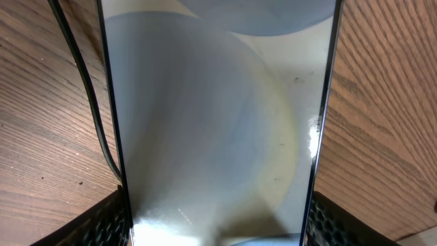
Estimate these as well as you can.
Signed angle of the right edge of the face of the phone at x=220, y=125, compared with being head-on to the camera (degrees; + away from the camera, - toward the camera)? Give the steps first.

Normal (right, down, forward): [-0.01, 0.29, -0.96]
Result: 0

